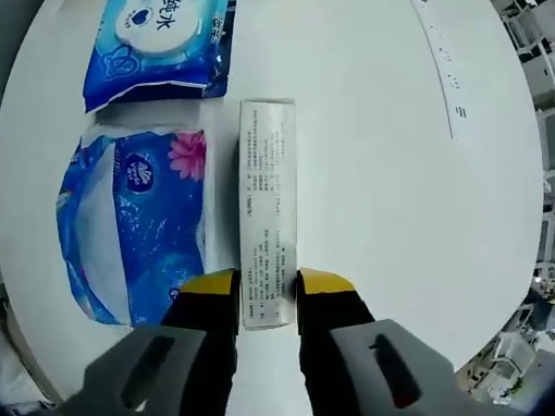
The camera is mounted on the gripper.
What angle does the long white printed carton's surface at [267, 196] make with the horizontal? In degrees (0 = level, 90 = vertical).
3°
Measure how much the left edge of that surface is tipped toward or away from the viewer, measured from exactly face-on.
11° toward
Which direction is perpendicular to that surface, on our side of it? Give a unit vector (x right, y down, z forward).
[0.24, 0.08, -0.97]
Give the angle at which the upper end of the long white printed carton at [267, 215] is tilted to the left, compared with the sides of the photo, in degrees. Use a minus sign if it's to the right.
-1
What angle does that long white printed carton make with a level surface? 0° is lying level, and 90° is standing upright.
1°
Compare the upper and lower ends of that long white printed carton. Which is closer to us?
upper
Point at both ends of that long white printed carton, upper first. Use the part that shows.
[269, 99] and [266, 330]
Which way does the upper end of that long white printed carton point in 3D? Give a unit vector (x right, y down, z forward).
[0.01, -1.00, -0.09]
